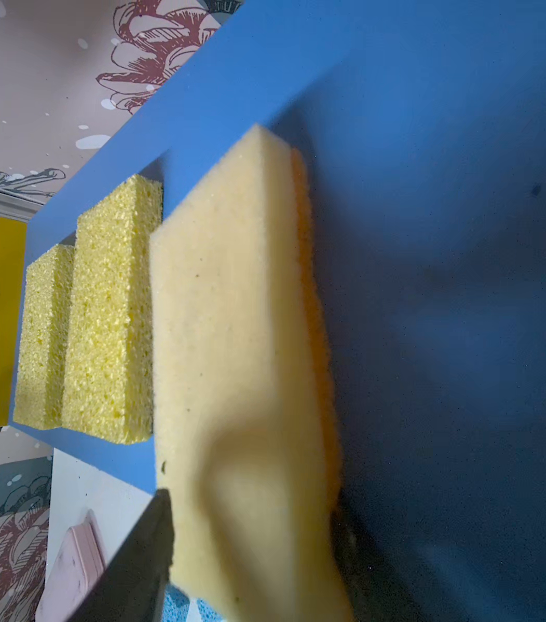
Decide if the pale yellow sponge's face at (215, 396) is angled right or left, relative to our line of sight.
left
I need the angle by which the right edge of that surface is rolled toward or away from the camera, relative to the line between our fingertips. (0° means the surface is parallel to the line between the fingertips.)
49° toward
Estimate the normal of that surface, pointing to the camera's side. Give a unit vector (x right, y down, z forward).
x=-0.70, y=-0.10, z=-0.71
